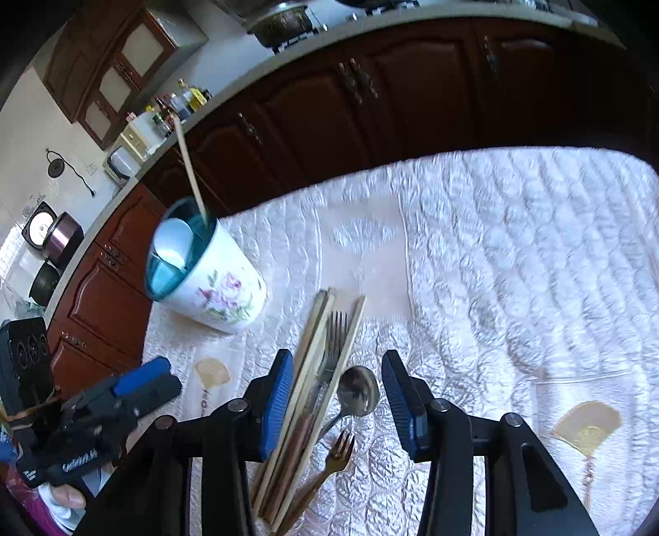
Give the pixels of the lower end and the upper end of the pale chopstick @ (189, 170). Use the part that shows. (207, 225) and (175, 114)
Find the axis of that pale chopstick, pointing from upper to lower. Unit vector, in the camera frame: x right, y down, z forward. [0.13, 0.82, 0.56]
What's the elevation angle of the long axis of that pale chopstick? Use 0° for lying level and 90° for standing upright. 66 deg
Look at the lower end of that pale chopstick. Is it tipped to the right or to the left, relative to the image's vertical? right
